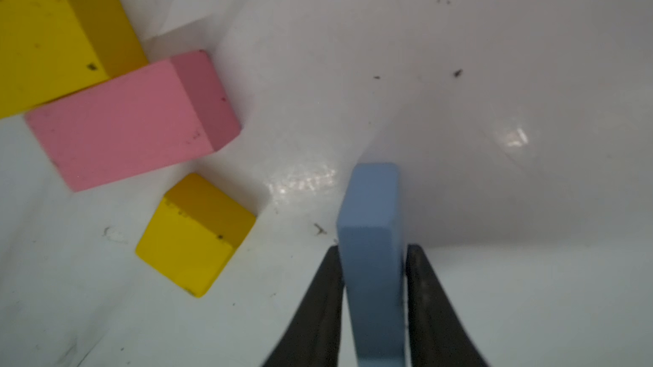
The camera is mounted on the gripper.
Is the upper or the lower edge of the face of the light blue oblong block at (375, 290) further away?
lower
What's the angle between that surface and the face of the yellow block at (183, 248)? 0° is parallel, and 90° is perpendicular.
4°
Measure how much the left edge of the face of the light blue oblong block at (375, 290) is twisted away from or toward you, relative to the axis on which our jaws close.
3° away
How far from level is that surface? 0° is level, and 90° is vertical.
3°
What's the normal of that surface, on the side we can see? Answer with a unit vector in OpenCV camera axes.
[-0.20, 0.53, -0.82]
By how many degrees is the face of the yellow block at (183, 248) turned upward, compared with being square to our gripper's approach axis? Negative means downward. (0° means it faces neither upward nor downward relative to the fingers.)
11
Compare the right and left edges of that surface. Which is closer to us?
right
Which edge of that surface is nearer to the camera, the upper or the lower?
upper
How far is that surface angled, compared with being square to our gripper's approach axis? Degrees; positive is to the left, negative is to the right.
7
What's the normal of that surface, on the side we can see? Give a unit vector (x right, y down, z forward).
[-0.26, 0.49, -0.83]
